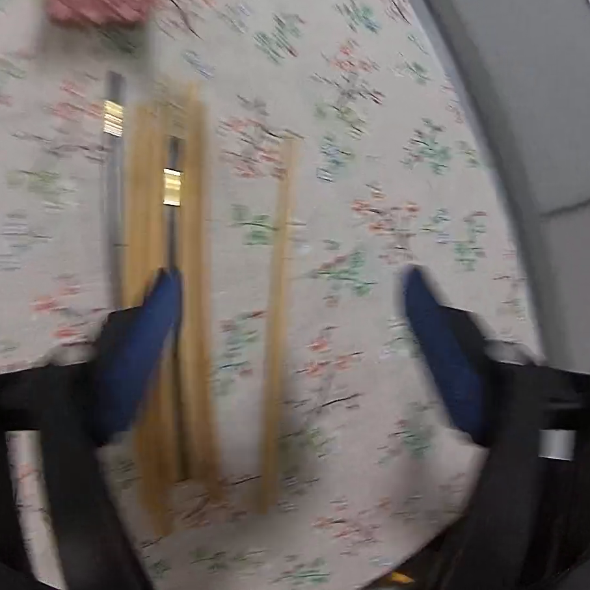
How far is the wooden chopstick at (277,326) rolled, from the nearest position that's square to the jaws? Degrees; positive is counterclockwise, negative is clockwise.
-4
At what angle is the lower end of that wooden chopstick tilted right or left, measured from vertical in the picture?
3 degrees left
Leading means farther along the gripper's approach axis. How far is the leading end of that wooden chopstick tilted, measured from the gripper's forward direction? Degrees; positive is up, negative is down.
55
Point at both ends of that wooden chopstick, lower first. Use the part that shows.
(267,511) and (288,136)
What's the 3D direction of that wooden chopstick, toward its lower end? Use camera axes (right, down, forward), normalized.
x=-0.05, y=1.00, z=-0.05
